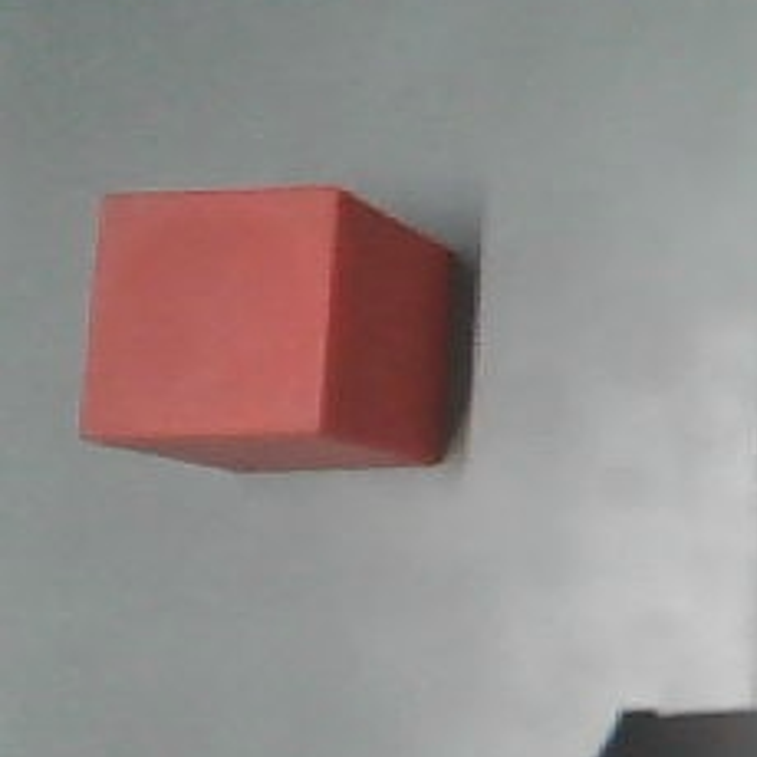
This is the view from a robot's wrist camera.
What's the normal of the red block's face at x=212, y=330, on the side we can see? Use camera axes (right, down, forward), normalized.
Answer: [-0.45, -0.15, -0.88]
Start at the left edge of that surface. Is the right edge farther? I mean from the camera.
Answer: no
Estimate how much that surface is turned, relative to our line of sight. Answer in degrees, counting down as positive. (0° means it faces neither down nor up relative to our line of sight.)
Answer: -12
